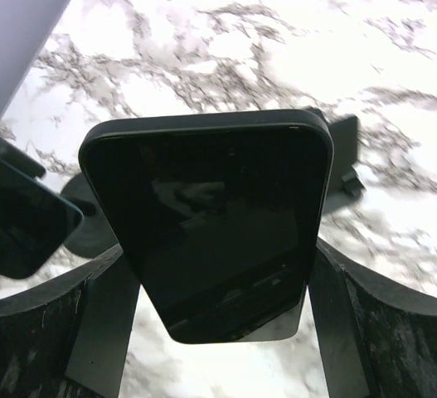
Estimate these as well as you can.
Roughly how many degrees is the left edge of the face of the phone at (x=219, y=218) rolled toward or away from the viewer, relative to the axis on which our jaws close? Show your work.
Normal (right, down, forward): x=0.00, y=0.70, z=-0.71
Line between the fingertips: x=1.00, y=-0.01, z=-0.06
Result: 2° toward

